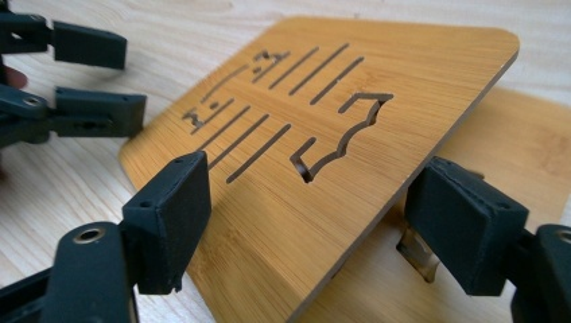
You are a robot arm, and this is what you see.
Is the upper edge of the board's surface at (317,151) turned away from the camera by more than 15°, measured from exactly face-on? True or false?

true

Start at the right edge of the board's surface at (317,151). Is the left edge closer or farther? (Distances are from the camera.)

farther

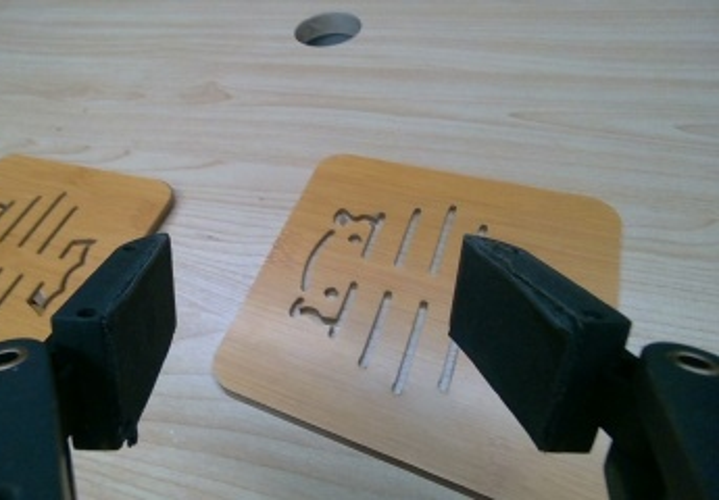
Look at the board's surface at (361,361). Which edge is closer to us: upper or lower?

lower

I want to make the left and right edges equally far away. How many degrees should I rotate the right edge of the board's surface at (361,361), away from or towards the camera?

turn it away from the camera by 1°

